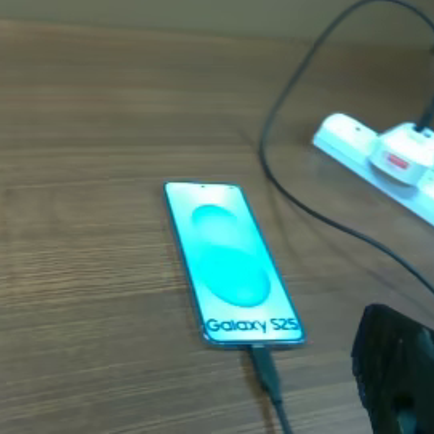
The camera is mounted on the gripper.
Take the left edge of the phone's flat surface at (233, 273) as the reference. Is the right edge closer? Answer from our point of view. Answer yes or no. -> no
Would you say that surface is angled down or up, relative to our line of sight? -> up
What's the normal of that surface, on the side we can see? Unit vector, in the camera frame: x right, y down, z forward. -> x=0.30, y=-0.68, z=-0.66
